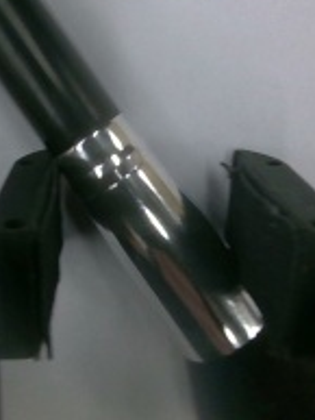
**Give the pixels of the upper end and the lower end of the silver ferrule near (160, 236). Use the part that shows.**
(86, 137) and (241, 345)

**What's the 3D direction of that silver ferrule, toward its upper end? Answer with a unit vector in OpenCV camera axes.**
[-0.58, -0.79, -0.18]

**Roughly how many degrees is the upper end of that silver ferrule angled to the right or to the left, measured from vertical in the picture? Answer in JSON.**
{"direction": "left", "degrees": 37}

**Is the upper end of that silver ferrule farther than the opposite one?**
no

